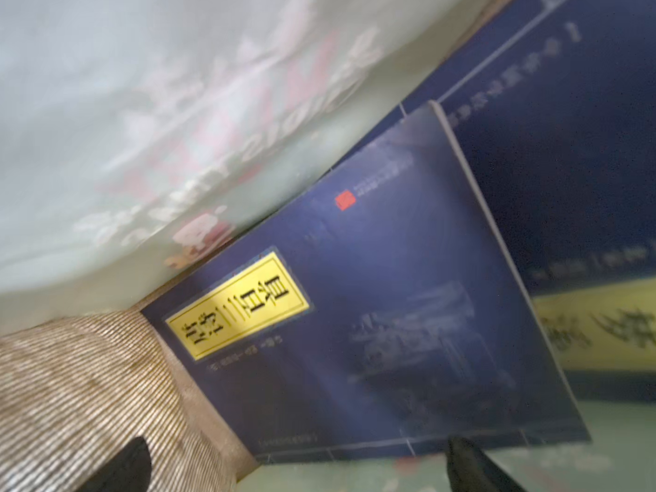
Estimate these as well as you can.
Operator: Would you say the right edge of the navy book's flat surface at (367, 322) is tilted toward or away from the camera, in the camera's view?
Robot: toward
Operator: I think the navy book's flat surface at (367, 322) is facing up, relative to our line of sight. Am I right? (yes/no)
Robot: no
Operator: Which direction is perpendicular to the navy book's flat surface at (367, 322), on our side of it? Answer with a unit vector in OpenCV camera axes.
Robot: (-0.30, 0.34, -0.89)
